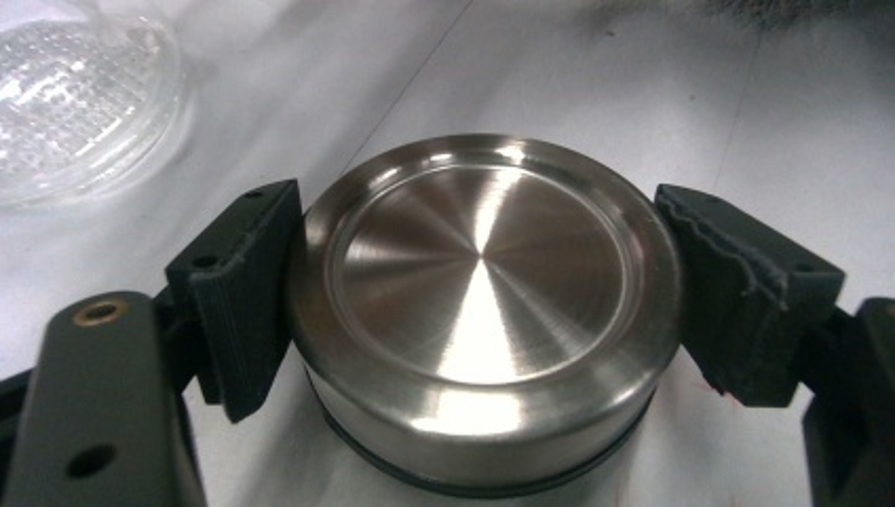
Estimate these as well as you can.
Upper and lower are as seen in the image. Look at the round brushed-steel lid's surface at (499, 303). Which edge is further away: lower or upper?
upper
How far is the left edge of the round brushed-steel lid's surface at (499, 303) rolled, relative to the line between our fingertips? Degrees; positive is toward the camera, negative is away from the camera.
-2
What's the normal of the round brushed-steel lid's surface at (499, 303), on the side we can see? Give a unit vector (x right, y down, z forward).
(-0.03, -0.58, -0.82)
